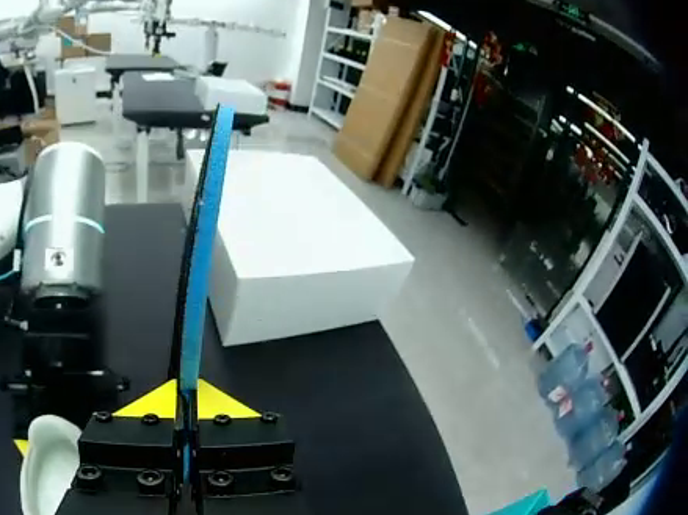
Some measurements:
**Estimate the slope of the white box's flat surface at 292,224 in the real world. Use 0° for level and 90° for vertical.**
1°.

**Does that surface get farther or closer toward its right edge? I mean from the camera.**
Farther.

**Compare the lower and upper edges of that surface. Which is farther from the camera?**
The upper edge.

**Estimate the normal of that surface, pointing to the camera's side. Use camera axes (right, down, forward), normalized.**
x=0.36, y=-0.76, z=-0.54

